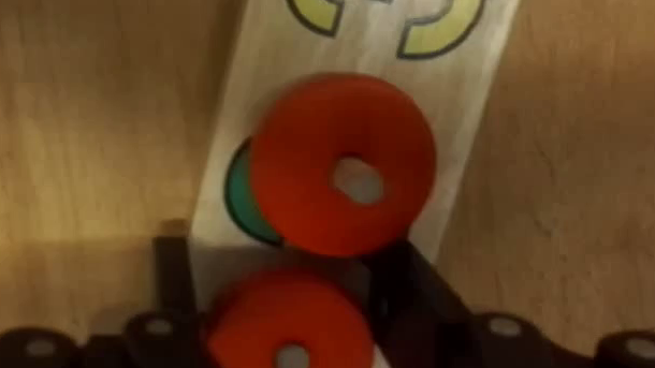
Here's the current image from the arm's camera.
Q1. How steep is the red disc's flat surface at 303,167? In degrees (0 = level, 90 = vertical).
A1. 8°

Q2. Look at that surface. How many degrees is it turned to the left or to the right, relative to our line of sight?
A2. To the right by 9°

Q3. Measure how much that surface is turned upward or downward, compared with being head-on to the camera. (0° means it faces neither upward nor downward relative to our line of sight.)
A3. Downward by 8°

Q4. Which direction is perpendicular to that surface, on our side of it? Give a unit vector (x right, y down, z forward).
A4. x=0.18, y=0.15, z=-0.97

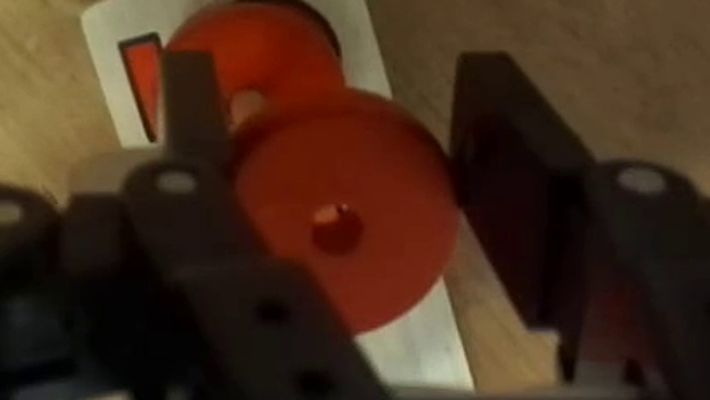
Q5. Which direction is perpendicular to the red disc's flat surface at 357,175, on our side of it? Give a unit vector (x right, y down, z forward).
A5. x=0.24, y=0.18, z=-0.95

